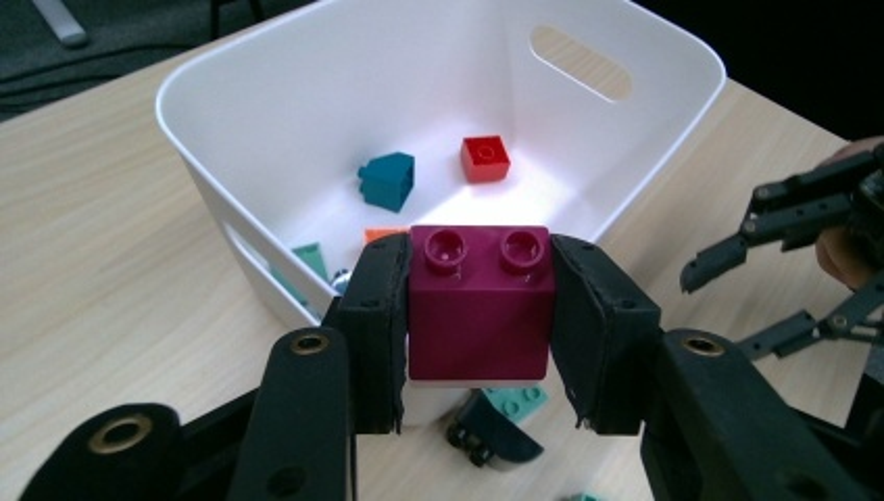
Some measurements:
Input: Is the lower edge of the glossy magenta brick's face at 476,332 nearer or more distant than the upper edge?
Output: more distant
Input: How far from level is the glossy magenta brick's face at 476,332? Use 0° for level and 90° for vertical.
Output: 55°
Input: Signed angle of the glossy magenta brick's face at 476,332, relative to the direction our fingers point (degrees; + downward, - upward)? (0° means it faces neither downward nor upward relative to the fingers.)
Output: 4
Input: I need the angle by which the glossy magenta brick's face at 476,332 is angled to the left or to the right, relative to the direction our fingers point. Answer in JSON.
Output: {"direction": "none", "degrees": 0}
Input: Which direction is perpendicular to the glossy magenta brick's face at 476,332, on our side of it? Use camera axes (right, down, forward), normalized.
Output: x=0.00, y=0.37, z=-0.93
